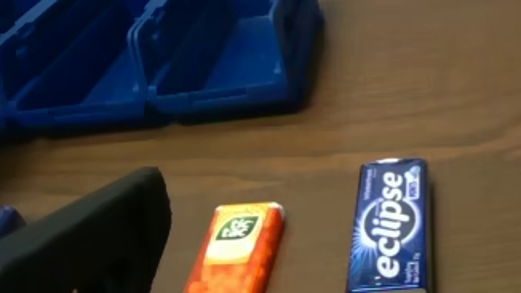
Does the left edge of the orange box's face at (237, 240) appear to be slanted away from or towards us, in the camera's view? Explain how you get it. Normal (right, down, forward): x=-0.27, y=-0.70, z=-0.66
Result: Away
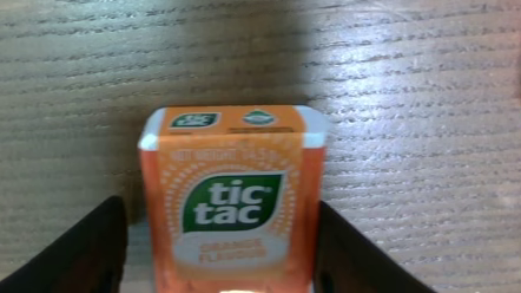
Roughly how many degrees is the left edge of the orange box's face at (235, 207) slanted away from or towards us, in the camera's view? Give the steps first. Normal (right, down, forward): x=0.12, y=0.44, z=-0.89
Result: 4° towards
